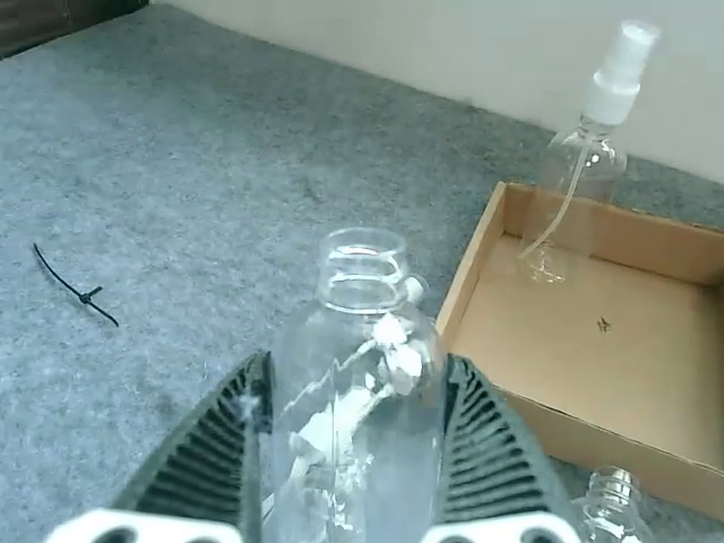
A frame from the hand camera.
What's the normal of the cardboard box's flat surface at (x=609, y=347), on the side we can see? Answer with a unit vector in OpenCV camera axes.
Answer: [-0.02, -0.69, -0.72]
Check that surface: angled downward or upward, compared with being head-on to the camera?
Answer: Up
